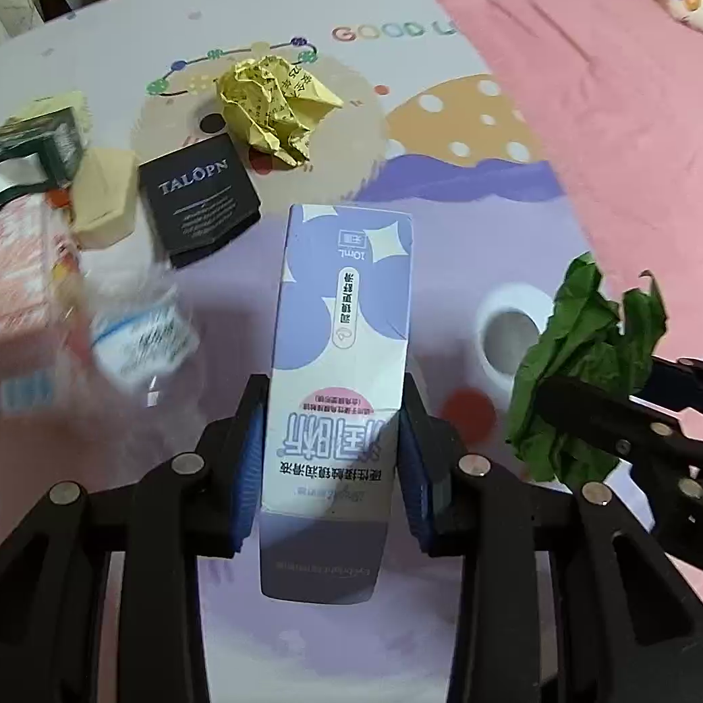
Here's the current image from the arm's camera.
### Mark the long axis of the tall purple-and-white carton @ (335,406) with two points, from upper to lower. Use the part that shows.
(348,206) and (318,603)

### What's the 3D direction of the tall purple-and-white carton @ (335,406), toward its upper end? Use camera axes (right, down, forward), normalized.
[0.06, -1.00, 0.07]

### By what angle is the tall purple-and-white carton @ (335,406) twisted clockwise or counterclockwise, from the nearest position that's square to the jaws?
5 deg clockwise

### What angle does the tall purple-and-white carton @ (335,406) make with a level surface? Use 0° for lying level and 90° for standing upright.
6 deg

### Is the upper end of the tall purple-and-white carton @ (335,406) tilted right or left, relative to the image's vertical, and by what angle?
4 deg right

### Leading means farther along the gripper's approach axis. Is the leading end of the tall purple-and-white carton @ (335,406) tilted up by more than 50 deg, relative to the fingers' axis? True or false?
true

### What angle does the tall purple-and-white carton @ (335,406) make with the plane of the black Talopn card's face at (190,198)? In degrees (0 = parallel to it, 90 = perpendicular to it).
8 deg

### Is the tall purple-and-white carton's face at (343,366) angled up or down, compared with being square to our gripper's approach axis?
up

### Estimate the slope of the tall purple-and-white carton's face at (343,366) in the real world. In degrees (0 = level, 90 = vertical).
5 deg

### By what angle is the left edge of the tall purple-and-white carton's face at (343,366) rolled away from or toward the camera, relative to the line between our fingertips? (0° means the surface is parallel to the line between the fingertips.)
1 deg toward the camera

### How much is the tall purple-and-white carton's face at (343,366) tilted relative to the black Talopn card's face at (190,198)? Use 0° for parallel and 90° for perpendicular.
8 deg

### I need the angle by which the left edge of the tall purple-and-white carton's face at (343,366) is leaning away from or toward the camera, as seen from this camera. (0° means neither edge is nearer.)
5 deg toward the camera

